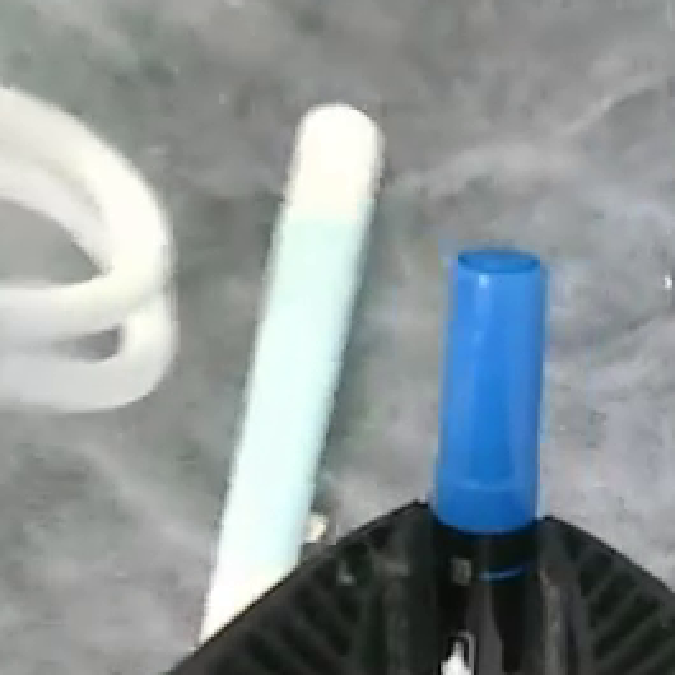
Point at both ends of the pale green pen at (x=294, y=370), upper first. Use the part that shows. (x=344, y=105) and (x=242, y=643)
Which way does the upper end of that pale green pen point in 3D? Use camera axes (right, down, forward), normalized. [0.19, -0.94, -0.27]
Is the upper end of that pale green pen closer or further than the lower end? closer
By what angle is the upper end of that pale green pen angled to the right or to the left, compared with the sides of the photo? to the right by 11 degrees
